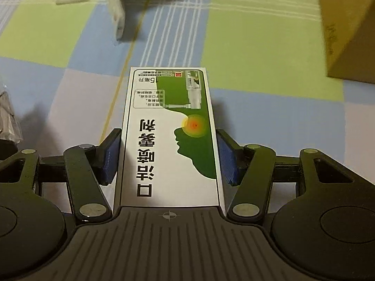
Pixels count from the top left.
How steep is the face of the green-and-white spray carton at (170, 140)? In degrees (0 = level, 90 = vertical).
22 degrees.
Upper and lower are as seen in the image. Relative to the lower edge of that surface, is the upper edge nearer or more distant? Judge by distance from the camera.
More distant.
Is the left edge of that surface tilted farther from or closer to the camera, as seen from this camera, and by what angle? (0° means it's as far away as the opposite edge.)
Closer by 2 degrees.
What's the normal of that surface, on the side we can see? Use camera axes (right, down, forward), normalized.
(0.07, -0.55, -0.83)
